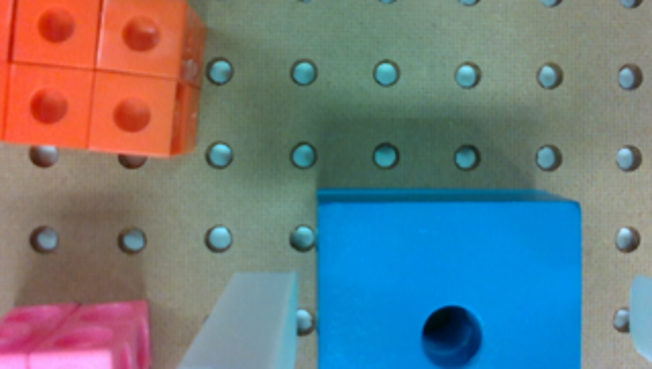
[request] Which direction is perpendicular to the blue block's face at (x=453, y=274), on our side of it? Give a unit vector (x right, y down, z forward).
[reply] [0.07, 0.12, -0.99]
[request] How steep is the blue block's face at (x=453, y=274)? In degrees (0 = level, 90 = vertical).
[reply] 1 degree
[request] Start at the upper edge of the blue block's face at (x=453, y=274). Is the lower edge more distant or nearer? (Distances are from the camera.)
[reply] more distant
